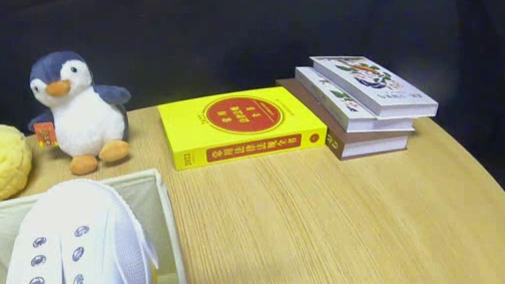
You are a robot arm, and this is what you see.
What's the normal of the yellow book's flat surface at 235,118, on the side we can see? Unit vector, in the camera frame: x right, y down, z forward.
(0.01, -0.82, -0.57)
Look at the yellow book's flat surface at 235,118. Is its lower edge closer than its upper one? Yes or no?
yes
